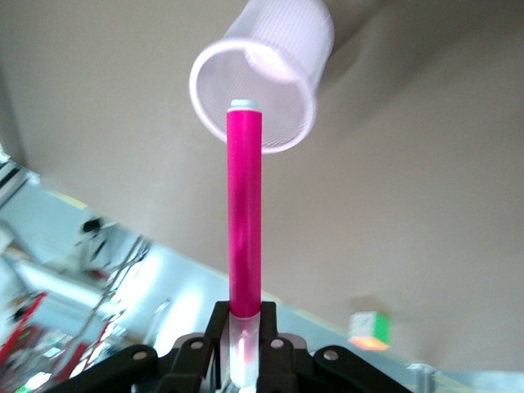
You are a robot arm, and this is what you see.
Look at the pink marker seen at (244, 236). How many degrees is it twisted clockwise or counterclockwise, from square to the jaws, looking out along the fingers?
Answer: 1 deg CW
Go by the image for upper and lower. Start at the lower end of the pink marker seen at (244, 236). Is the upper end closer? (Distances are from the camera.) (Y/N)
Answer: Y
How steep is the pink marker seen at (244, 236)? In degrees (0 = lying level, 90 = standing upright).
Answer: 43 deg
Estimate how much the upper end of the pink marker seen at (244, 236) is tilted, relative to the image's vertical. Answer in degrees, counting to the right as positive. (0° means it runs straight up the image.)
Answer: 0
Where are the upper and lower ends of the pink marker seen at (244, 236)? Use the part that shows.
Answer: (243, 100) and (245, 386)
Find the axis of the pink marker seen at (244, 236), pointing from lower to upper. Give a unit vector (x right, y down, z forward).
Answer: (0.00, -0.99, -0.17)
